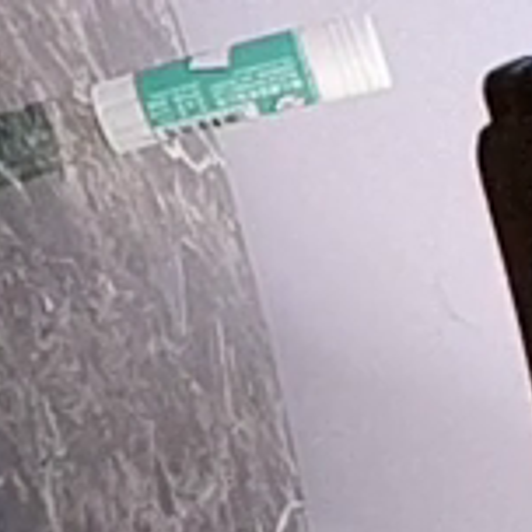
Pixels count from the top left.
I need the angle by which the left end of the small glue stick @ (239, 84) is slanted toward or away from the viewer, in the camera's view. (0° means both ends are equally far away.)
6° away
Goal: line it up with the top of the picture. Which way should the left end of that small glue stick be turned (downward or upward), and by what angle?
turn it 12° up
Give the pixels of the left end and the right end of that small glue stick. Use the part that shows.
(97, 118) and (382, 56)
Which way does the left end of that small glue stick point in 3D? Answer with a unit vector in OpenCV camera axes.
(-0.97, 0.21, 0.13)
